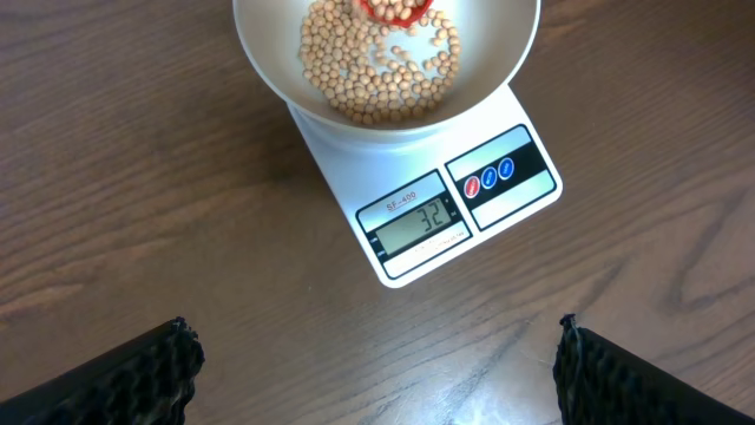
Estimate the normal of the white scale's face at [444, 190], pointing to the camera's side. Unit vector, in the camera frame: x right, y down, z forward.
(0.04, -0.06, -1.00)
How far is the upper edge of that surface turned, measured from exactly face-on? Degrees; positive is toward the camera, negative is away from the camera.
-7
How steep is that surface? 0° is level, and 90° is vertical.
6 degrees.
